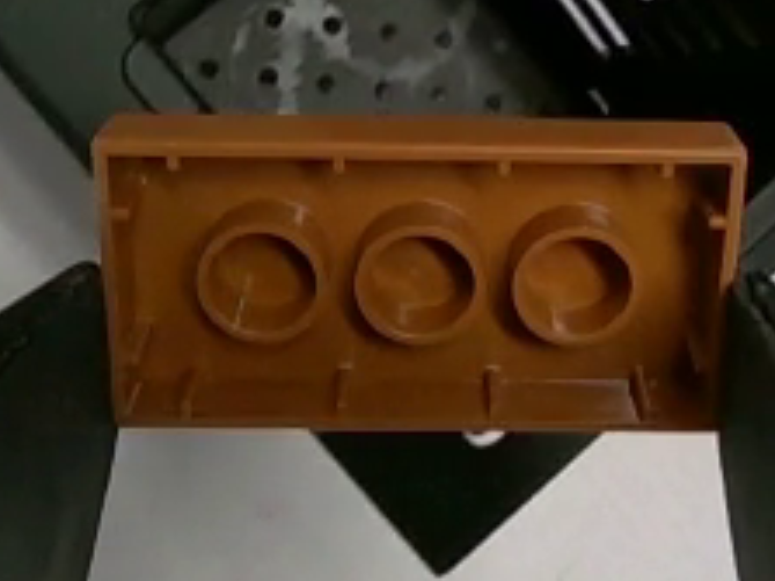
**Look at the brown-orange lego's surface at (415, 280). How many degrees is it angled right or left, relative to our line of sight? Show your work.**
Normal (right, down, forward): x=-0.02, y=0.35, z=-0.93
Result: 0°

